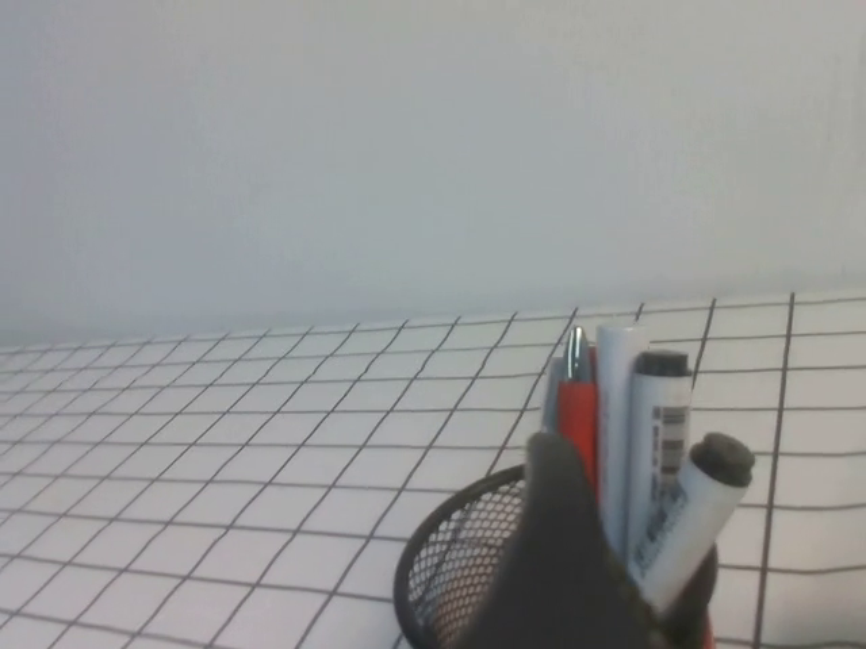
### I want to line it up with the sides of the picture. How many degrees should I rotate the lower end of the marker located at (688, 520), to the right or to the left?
turn it 31 degrees to the right

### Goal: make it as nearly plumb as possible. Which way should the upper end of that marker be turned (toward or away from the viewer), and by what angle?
turn it 4 degrees toward the viewer

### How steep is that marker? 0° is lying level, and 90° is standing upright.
55 degrees

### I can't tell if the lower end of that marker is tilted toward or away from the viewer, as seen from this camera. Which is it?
away from the viewer

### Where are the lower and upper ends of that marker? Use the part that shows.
(640, 601) and (736, 440)

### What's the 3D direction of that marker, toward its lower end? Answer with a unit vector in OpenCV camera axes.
x=-0.33, y=0.86, z=0.39

